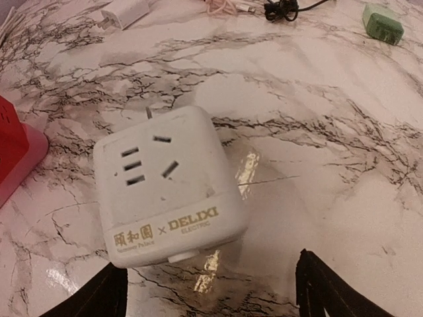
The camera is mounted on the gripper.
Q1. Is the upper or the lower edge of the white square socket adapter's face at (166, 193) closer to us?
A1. the lower edge

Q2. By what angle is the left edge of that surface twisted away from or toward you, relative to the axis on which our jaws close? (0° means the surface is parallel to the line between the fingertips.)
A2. away from me by 9 deg

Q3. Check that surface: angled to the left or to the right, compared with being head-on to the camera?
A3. to the left

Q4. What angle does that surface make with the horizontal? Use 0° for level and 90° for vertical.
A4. 2 deg

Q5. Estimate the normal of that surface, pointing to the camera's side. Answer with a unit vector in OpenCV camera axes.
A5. [-0.13, -0.38, -0.91]

